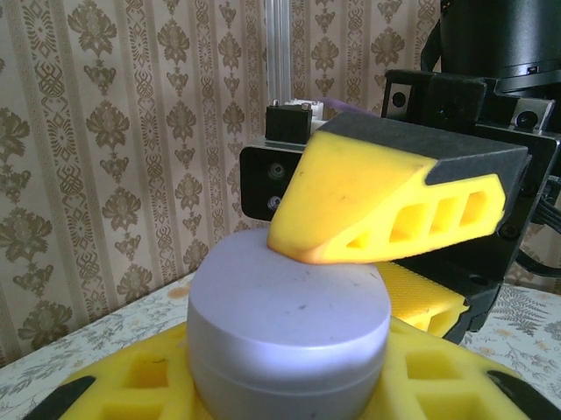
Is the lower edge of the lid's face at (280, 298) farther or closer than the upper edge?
closer
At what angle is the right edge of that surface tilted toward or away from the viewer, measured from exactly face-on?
8 degrees away
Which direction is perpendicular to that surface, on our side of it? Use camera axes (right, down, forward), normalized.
(0.08, -0.93, -0.36)
